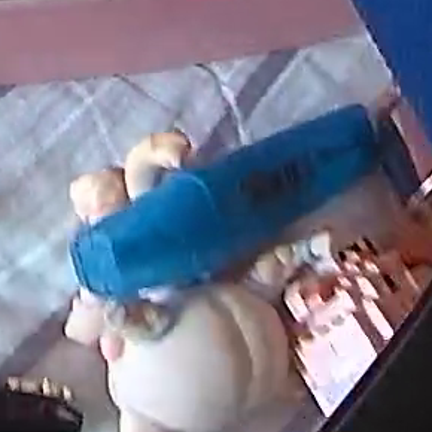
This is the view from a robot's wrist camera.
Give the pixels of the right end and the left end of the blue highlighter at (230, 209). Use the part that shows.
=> (374, 121) and (79, 284)
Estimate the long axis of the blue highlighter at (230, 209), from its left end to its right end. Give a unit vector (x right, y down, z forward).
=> x=0.63, y=-0.35, z=0.69
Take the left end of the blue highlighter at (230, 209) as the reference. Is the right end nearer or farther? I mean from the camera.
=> farther
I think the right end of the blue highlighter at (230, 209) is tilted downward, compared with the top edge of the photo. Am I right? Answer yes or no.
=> no
